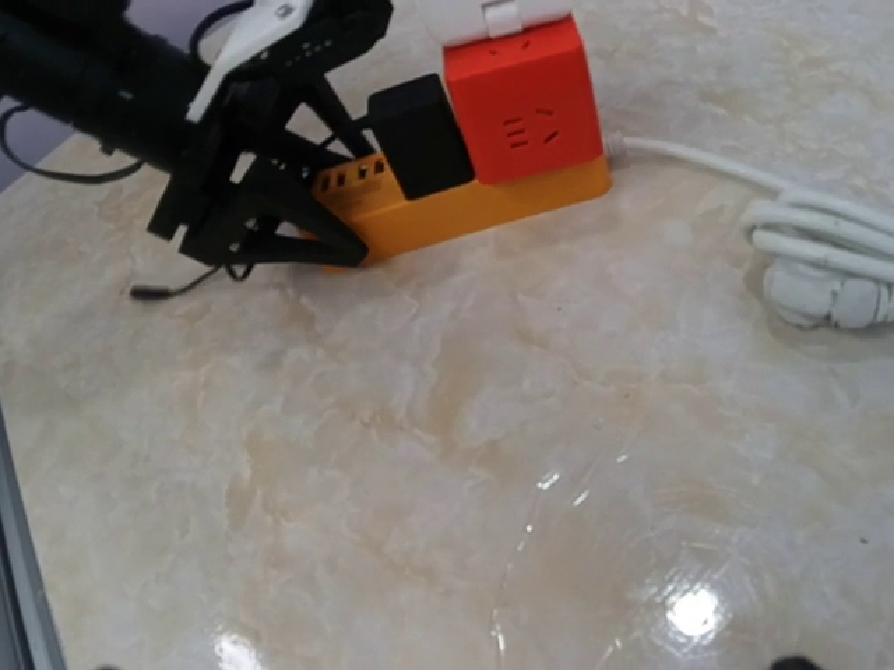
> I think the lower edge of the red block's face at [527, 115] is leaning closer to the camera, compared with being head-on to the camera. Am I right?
no
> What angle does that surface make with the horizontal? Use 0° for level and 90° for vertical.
89 degrees
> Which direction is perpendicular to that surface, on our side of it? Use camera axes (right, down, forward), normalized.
x=-0.02, y=0.77, z=-0.63
